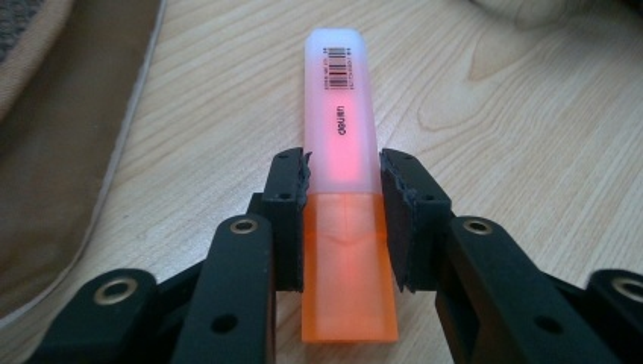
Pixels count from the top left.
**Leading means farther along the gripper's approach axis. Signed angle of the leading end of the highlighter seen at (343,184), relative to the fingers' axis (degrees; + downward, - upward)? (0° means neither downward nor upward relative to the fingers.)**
-44

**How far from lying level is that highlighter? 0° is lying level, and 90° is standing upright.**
1°.

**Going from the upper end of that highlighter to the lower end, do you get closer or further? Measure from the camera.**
Closer.

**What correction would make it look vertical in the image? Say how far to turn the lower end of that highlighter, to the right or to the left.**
Turn it to the left by 2°.

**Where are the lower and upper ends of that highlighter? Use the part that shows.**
(348,342) and (338,28)

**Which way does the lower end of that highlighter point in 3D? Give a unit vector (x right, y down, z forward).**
[0.00, 0.88, -0.47]

